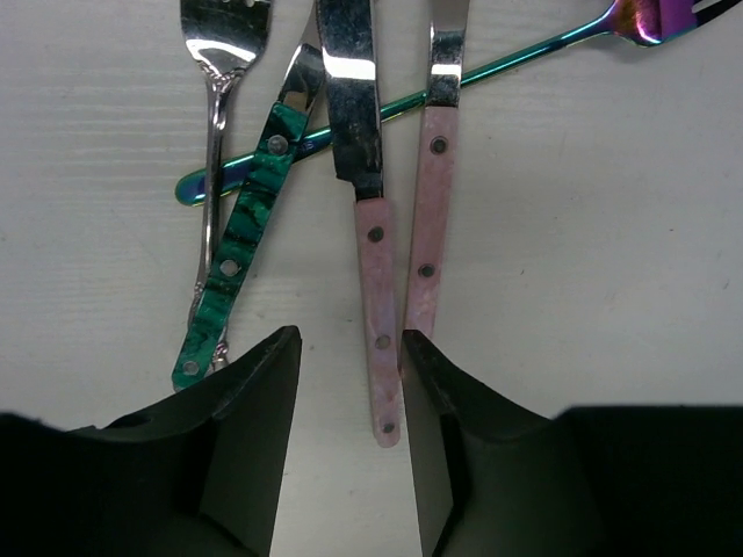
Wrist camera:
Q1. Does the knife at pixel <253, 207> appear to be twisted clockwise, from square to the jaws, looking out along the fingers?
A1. Yes

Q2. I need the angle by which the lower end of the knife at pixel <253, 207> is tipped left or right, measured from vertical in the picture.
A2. 22 degrees left

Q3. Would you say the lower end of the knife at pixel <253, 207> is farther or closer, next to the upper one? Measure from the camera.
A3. Farther

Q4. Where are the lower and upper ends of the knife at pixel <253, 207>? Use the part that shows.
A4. <181, 390> and <330, 15>

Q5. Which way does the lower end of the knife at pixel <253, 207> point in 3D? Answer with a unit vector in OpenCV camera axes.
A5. x=-0.43, y=0.85, z=0.29

